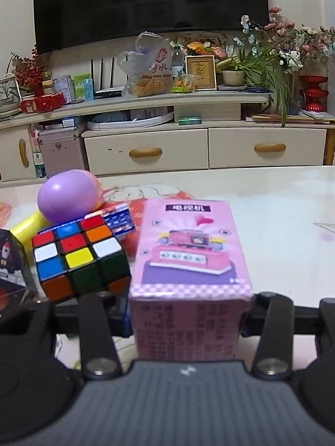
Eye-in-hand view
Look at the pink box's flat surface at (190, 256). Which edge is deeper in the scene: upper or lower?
the upper edge
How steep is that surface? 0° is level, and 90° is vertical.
7 degrees
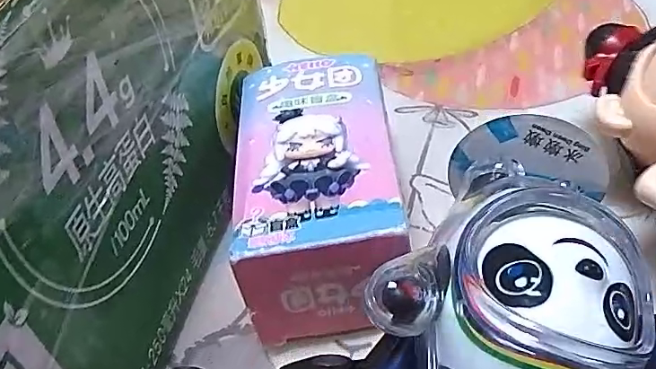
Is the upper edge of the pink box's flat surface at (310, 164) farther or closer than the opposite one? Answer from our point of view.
farther
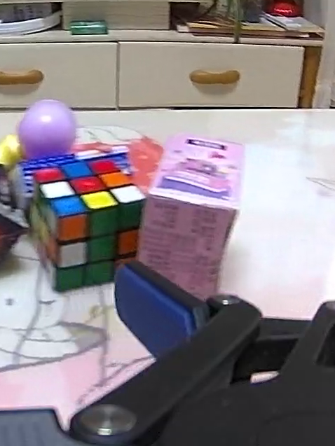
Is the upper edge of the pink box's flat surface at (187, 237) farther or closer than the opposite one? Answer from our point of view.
closer
